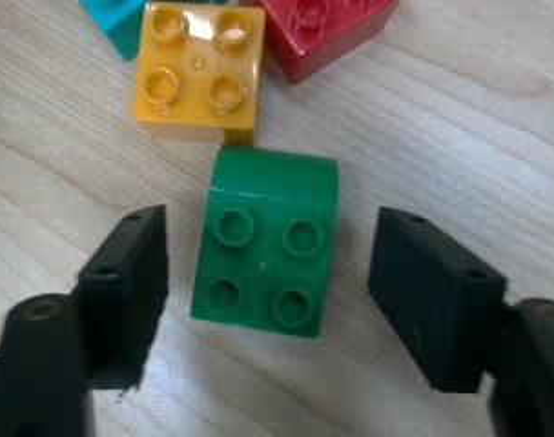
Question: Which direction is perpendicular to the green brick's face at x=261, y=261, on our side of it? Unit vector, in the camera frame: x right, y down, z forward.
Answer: [0.01, 0.00, -1.00]

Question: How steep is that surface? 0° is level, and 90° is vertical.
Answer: 3 degrees

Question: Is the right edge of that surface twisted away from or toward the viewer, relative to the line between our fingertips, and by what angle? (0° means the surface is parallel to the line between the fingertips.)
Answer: toward by 6 degrees

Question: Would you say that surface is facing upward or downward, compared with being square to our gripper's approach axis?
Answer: up

